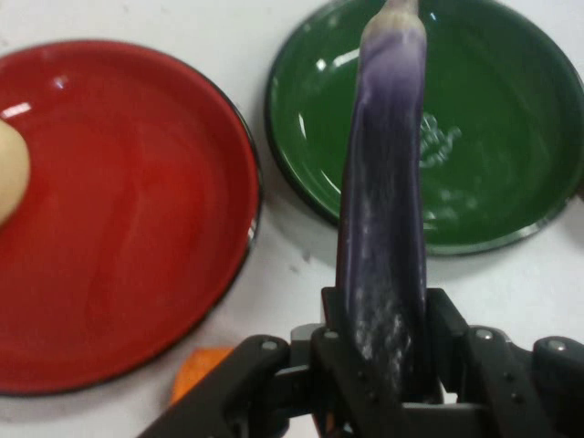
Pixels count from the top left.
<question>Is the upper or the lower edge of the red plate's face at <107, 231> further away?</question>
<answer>upper</answer>
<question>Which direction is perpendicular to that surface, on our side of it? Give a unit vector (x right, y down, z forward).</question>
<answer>(0.02, -0.37, -0.93)</answer>
